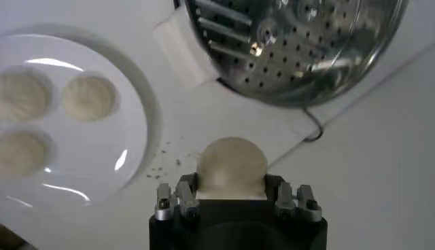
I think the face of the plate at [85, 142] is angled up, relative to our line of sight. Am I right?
No
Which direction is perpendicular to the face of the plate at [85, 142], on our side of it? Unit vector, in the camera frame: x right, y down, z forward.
x=0.17, y=0.30, z=-0.94
